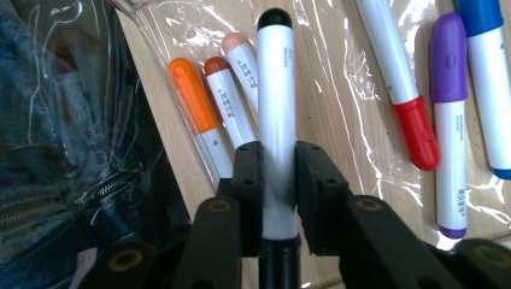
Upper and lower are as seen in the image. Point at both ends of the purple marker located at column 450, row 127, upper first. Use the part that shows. column 447, row 14 and column 453, row 238
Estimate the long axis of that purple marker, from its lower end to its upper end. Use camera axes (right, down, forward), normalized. [-0.18, -0.96, -0.21]
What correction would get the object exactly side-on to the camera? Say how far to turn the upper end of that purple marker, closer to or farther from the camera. Turn it 15 deg farther from the camera.
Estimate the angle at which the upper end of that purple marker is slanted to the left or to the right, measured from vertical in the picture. 1 deg left.
